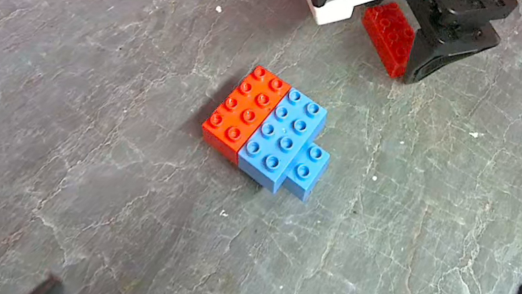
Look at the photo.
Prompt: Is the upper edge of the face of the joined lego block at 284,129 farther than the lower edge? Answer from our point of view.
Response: Yes

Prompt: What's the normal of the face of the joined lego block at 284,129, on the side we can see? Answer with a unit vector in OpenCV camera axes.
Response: x=-0.01, y=-0.46, z=-0.89

